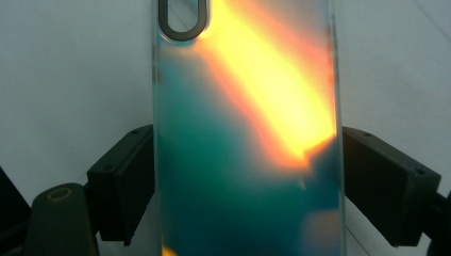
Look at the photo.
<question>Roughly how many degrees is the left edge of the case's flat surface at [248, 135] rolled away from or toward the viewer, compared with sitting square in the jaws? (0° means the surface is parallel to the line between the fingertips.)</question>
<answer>2° away from the viewer</answer>
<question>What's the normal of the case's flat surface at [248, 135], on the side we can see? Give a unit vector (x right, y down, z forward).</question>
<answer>(-0.02, -0.02, -1.00)</answer>
